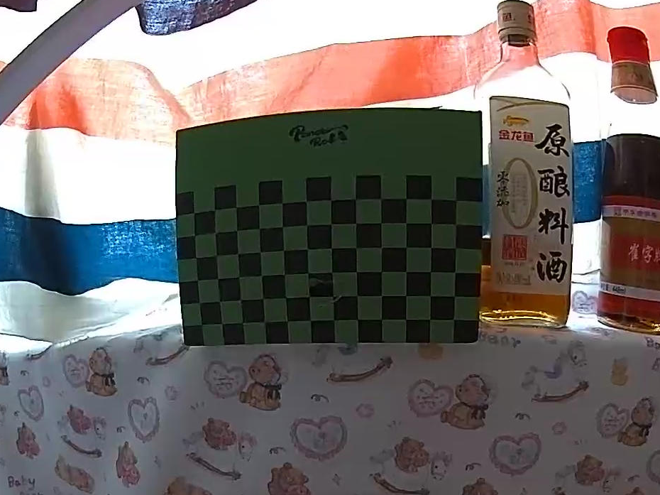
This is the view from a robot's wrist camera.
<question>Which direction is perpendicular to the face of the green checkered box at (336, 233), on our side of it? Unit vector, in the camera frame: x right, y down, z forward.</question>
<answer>[-0.13, 0.03, -0.99]</answer>
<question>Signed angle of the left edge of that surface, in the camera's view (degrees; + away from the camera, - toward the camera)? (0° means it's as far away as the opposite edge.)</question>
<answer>7</answer>
